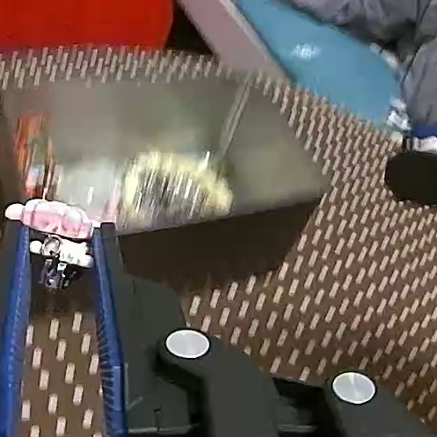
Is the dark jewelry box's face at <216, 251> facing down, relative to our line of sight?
Yes
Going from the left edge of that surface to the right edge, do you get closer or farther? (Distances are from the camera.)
Farther
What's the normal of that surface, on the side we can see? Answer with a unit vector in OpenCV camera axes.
(0.41, 0.75, -0.51)
